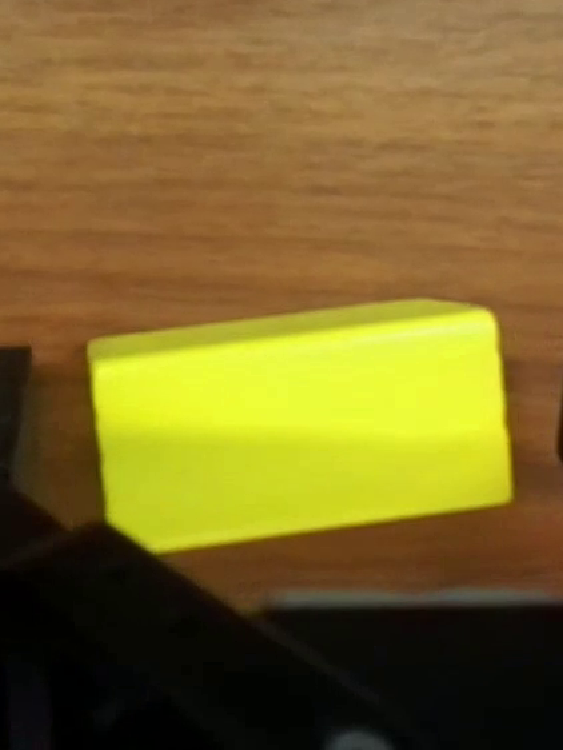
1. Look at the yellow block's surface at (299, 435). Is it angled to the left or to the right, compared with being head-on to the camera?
to the right
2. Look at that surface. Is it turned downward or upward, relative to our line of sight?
downward
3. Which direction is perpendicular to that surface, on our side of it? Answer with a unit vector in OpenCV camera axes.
[0.18, 0.17, -0.97]
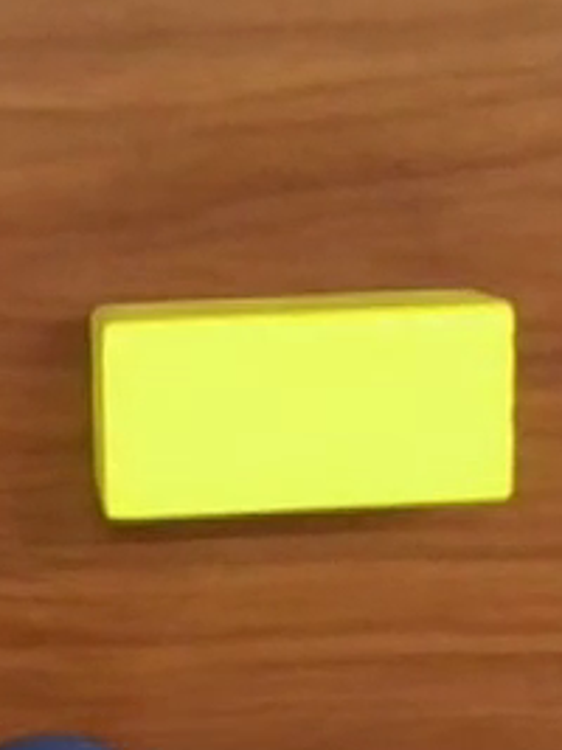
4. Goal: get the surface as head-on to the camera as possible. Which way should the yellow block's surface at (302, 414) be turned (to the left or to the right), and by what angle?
turn it 2 deg to the left
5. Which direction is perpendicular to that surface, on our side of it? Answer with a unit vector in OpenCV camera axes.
[0.02, 0.02, -1.00]
